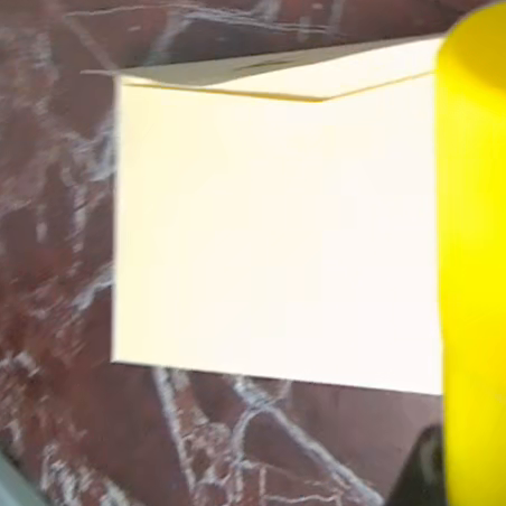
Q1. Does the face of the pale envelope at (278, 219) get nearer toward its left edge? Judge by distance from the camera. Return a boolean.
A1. false

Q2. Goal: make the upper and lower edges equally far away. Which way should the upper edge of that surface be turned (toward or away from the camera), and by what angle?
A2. turn it away from the camera by 6°

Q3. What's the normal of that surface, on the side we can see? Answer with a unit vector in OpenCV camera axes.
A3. [-0.71, 0.10, -0.69]

